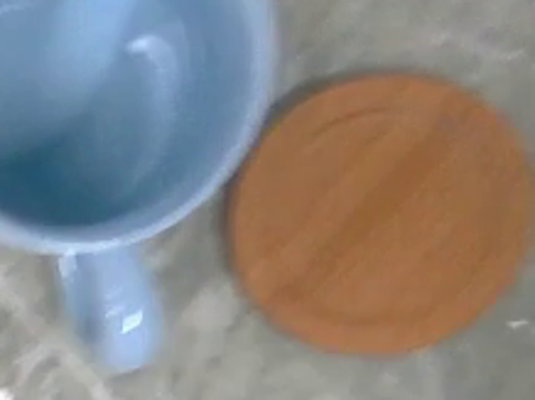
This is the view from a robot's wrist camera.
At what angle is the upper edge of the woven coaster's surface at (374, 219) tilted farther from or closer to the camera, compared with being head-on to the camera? farther by 1 degree
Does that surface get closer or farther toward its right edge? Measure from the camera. farther
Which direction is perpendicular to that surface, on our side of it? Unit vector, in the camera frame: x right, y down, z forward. (0.28, -0.04, -0.96)
